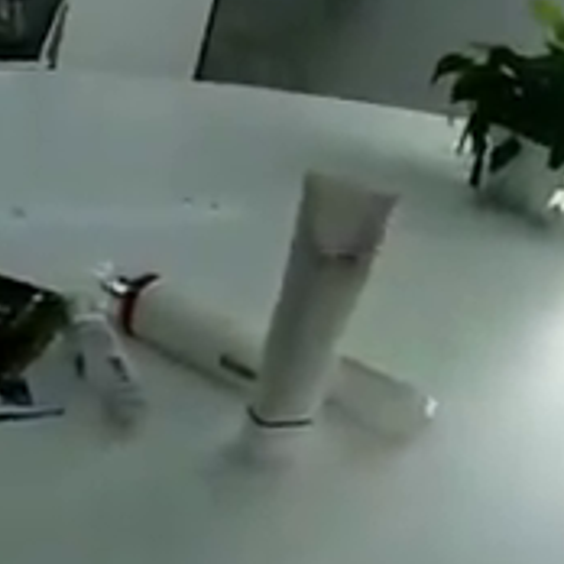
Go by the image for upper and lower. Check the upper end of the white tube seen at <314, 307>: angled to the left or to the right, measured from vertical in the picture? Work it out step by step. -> Ends: upper <352, 183>; lower <274, 431>
Result: to the right
